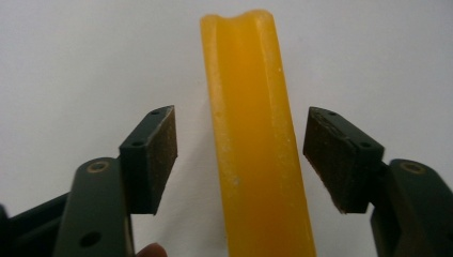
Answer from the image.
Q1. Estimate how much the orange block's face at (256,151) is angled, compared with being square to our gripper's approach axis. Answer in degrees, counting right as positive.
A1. -2

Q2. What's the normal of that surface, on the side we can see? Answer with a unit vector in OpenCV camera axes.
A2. [-0.04, -0.12, -0.99]

